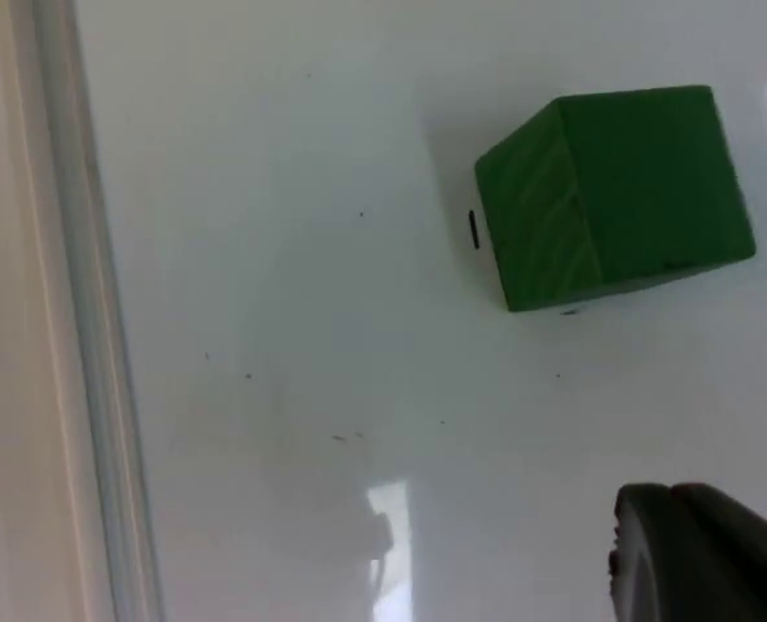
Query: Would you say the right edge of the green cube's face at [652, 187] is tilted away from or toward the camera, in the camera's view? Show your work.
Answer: Normal (right, down, forward): [0.29, -0.20, -0.94]
Result: away
